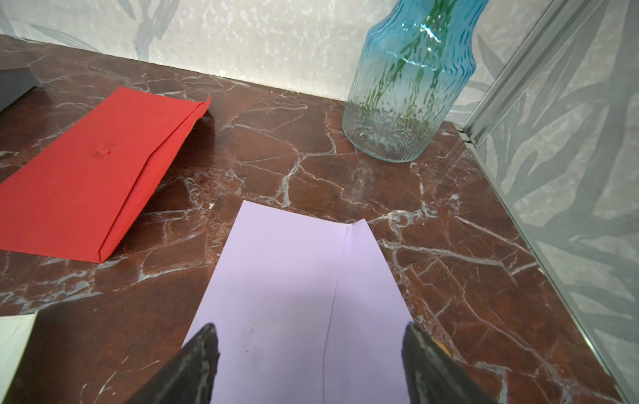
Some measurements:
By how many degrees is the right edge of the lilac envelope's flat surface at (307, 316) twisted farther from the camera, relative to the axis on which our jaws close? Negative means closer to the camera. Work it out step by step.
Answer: Normal (right, down, forward): (0.20, -0.63, -0.75)
Line between the fingertips: (1.00, 0.01, 0.04)
Result: 9
